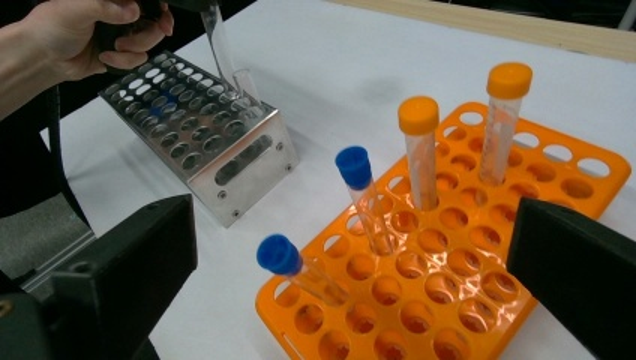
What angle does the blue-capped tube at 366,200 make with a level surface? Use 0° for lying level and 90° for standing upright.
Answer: 84°.
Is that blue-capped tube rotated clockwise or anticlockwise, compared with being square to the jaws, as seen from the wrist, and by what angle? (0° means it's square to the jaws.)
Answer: 21° anticlockwise.
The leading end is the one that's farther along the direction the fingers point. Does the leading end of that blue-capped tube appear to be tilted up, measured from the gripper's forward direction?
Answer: No.
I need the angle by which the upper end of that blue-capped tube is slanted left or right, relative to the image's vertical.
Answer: 19° left.
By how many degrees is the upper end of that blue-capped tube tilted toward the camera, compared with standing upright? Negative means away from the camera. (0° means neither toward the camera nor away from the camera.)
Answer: -3
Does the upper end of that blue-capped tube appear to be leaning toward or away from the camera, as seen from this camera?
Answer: Toward the camera.
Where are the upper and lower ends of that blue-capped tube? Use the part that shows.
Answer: 348,147 and 385,255
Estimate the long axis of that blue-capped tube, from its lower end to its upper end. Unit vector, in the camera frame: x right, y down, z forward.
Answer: x=-0.31, y=-0.64, z=-0.71
